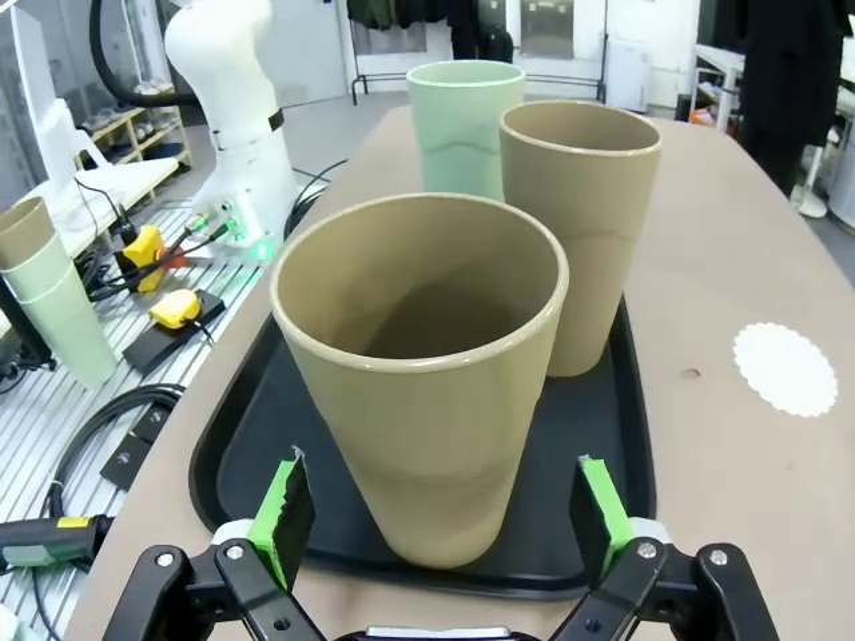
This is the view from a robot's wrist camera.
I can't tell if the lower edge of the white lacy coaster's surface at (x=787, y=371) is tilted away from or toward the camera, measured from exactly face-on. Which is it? Toward the camera.
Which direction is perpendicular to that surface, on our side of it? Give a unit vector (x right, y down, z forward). (-0.06, -0.75, -0.66)
